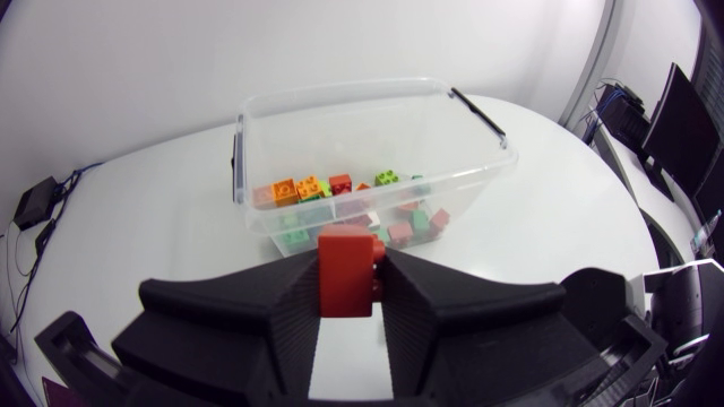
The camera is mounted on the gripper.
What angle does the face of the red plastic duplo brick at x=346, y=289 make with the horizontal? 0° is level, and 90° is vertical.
38 deg
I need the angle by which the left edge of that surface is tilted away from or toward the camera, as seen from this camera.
0 deg
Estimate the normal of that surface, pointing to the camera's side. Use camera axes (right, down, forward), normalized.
x=0.06, y=0.00, z=-1.00
